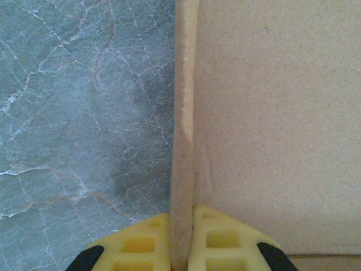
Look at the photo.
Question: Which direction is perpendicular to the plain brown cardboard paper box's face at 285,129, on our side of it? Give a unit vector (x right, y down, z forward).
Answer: [0.09, 0.17, -0.98]

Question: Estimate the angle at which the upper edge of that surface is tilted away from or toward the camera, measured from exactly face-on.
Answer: Toward the camera by 10°.

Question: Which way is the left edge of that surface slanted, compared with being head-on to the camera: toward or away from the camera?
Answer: Toward the camera.

